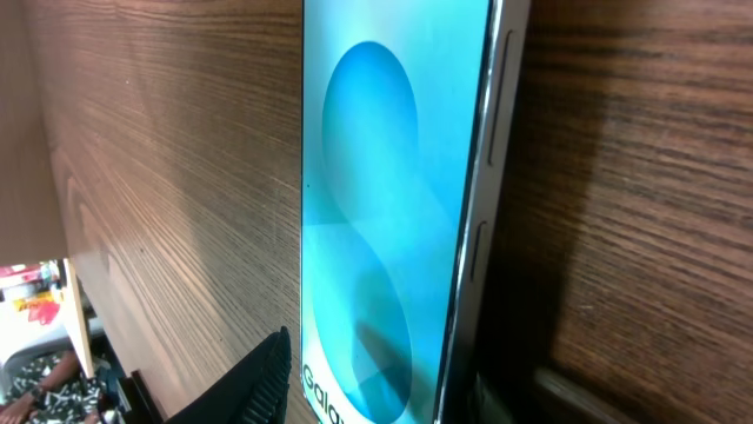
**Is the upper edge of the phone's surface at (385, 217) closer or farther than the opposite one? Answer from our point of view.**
Closer

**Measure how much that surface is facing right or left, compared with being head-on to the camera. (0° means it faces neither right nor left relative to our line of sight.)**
47 deg left

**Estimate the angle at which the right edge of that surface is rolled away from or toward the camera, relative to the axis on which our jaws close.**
47 deg toward

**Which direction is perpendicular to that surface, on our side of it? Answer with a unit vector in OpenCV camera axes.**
[-0.73, 0.15, -0.66]

